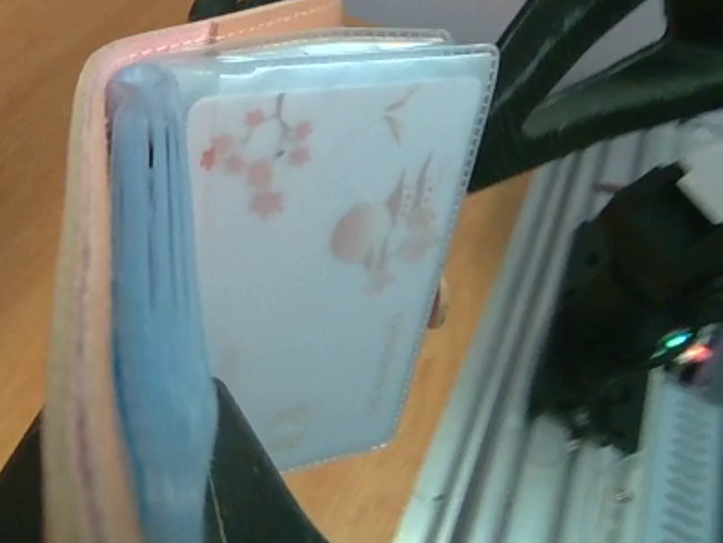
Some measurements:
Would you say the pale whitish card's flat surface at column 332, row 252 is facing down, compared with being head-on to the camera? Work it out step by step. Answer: Normal (right, down, forward): (0.55, 0.54, -0.64)
Result: Yes
